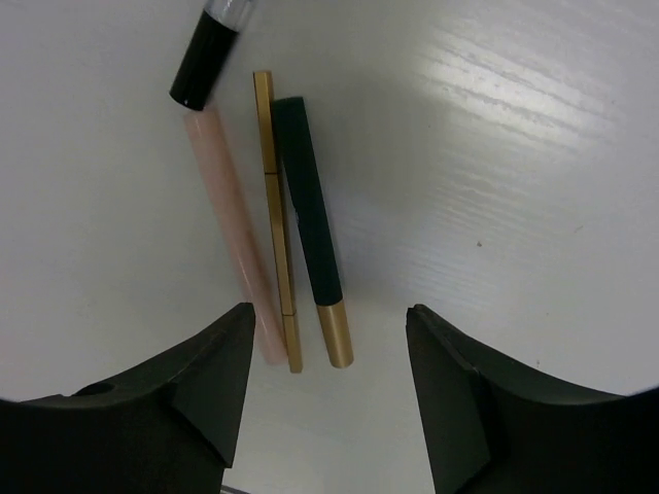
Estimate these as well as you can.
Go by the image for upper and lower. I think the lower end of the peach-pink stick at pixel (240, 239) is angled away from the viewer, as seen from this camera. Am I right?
Yes.
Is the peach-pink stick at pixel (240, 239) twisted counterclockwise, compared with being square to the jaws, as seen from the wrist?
Yes.
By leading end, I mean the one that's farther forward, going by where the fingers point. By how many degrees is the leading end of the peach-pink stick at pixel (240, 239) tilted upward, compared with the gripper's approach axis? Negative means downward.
66
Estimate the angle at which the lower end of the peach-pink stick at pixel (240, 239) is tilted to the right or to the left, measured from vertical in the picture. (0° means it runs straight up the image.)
Right by 18 degrees.
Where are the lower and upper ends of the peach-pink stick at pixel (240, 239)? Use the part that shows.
(280, 363) and (198, 107)
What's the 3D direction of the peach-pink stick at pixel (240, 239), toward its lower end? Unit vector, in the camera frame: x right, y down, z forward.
(0.20, 0.89, 0.40)
